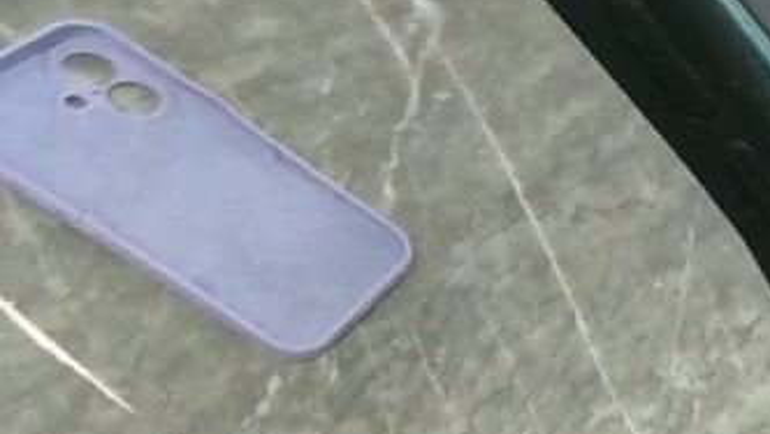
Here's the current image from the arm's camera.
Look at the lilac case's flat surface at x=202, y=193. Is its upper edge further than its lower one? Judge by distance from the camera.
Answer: Yes
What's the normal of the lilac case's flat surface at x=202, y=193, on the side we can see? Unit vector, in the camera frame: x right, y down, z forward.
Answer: (0.19, -0.52, -0.84)
